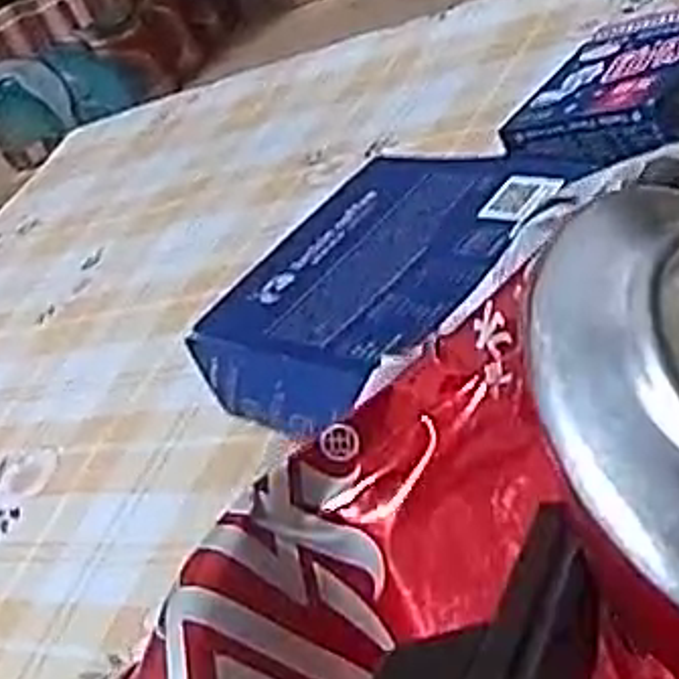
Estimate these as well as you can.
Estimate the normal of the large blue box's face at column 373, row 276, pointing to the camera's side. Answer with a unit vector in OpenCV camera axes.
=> (-0.48, -0.74, -0.47)
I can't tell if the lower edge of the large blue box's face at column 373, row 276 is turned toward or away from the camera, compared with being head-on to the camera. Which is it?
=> Toward the camera
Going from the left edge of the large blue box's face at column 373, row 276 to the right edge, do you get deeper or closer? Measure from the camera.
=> Closer
